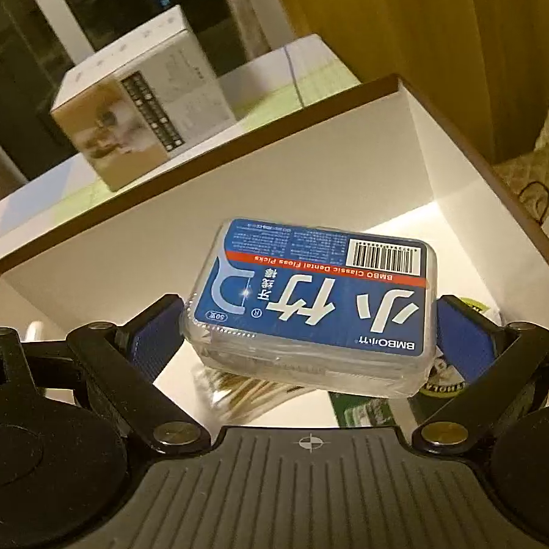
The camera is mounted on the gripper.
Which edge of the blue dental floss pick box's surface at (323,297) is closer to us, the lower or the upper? The lower edge.
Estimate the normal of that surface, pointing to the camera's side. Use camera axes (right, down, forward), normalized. (-0.14, -0.54, -0.83)
